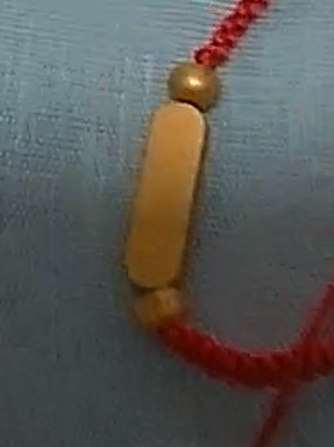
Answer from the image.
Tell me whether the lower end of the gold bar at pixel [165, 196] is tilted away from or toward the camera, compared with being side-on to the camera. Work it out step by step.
Ends: lower [149, 291]; upper [181, 101]
Axis, upper to lower (right, down, forward): (-0.17, 0.98, -0.12)
Result: toward

